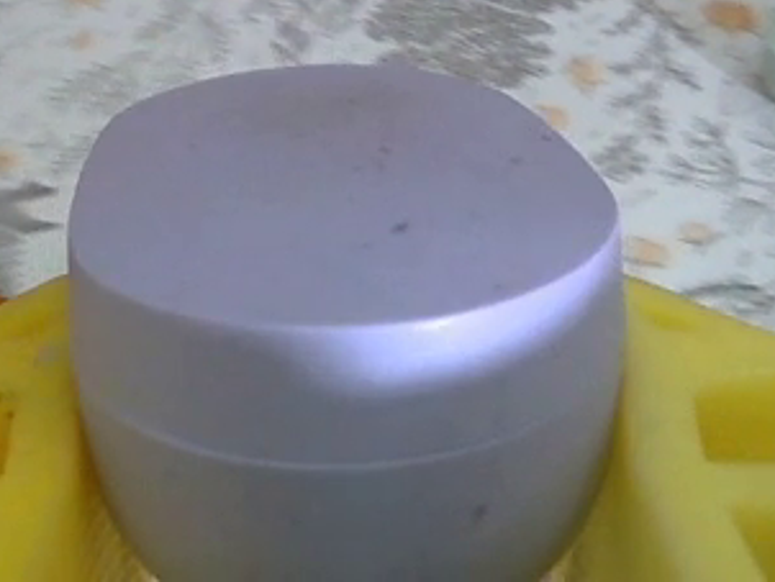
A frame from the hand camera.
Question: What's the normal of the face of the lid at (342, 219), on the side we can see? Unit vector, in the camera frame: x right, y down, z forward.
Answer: (-0.01, -0.83, -0.56)

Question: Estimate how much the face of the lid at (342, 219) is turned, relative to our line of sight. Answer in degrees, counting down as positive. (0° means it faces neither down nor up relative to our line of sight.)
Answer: -59

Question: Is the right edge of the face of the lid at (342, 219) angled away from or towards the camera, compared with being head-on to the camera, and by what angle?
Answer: towards the camera by 3°

